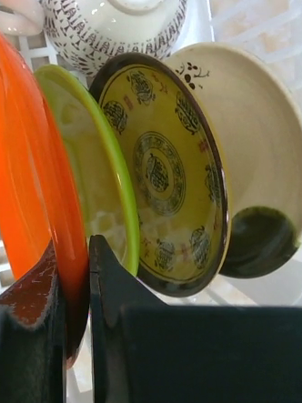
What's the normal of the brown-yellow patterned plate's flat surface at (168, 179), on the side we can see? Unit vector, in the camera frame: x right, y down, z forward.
x=-0.82, y=0.24, z=-0.53

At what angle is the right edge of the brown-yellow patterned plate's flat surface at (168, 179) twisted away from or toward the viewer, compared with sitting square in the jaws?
63 degrees toward.

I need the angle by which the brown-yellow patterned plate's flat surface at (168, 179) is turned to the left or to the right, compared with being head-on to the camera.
54 degrees left.

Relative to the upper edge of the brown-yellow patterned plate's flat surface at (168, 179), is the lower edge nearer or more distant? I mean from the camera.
More distant.

